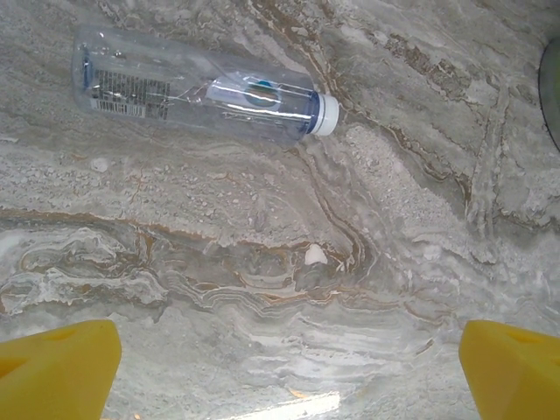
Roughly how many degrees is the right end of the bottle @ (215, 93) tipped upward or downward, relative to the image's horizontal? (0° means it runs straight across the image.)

Down by 13 degrees

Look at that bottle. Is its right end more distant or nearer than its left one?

More distant

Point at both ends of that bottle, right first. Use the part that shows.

(337, 121) and (72, 61)

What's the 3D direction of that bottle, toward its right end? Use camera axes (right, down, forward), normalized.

[0.90, 0.07, 0.43]

